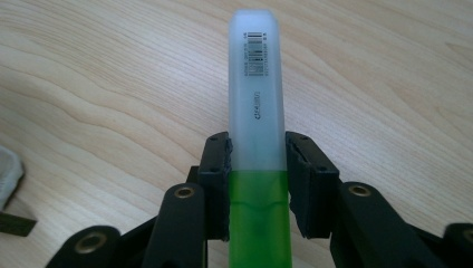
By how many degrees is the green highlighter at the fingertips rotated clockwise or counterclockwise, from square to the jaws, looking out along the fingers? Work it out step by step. Ends: upper 247,9; lower 262,267
Axis, lower to upper (right, down, forward): (-0.04, -0.97, 0.25)
Fingers: (-0.01, -0.31, 0.95)
Result: 3 degrees counterclockwise
